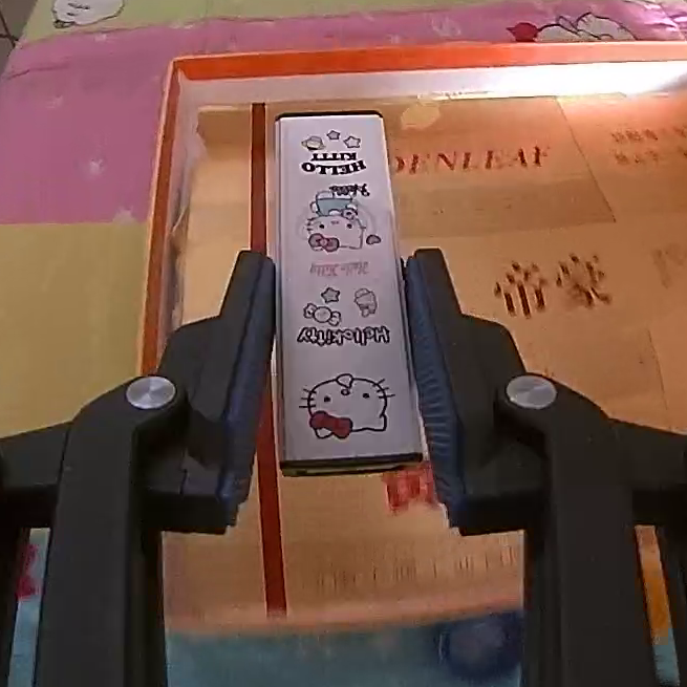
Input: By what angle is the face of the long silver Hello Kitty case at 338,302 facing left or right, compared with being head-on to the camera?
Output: right by 4°
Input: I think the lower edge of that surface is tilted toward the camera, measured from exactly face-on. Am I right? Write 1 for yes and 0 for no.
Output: 1
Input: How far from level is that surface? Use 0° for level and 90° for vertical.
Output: 7°
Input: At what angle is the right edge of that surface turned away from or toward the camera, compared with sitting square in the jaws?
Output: away by 3°
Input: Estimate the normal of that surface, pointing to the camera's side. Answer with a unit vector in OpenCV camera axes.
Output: (0.07, -0.28, -0.96)
